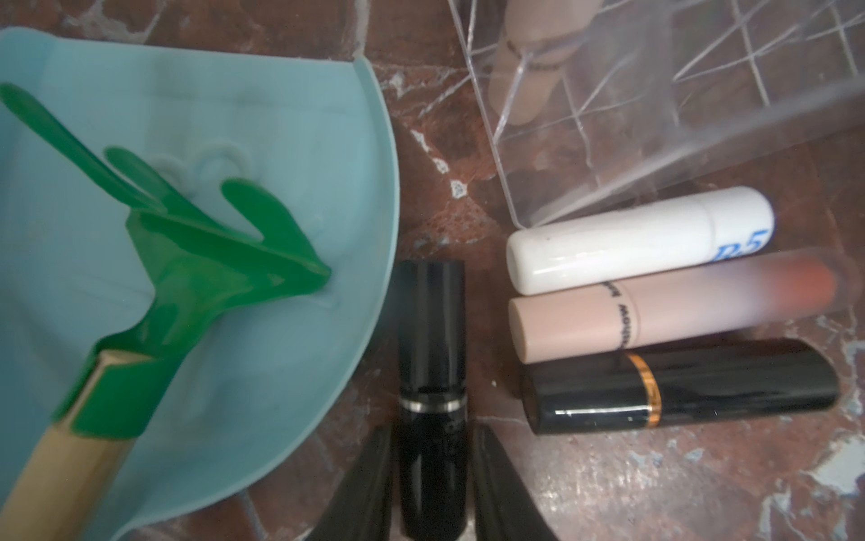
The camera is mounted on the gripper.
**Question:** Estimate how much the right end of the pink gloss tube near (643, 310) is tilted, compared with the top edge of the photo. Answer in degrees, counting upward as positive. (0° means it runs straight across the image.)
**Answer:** 11

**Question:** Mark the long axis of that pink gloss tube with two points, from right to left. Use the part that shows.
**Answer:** (857, 267) and (512, 336)

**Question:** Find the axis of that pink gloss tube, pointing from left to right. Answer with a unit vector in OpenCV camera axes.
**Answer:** (0.98, -0.18, 0.01)

